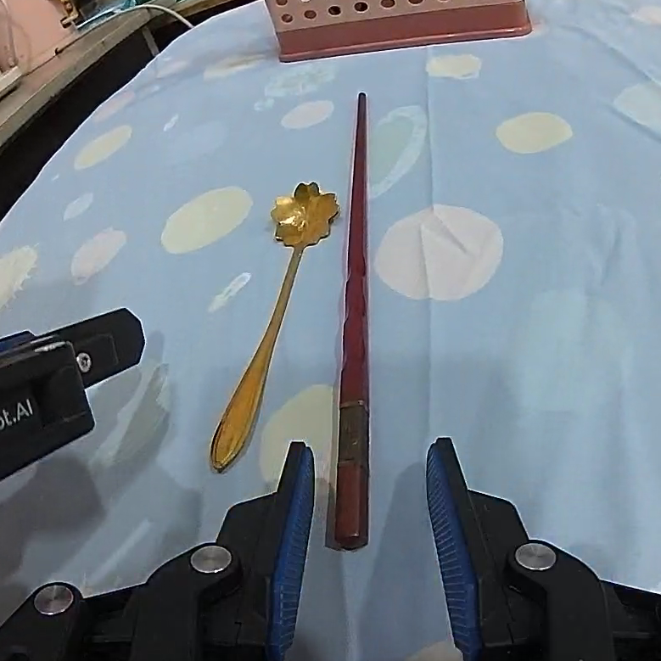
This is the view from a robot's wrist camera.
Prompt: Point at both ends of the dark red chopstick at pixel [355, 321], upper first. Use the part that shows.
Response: [361, 92] and [350, 551]

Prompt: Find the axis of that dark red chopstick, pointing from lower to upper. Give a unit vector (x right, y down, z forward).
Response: x=0.05, y=-0.76, z=0.64

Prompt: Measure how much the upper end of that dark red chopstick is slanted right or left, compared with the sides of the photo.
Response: 1 deg right

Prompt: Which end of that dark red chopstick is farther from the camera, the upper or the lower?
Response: upper

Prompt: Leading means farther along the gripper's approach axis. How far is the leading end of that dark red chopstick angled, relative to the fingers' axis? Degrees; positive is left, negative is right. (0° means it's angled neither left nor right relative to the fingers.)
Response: 0

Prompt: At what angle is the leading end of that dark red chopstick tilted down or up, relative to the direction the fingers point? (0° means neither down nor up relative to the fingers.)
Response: 35 deg up

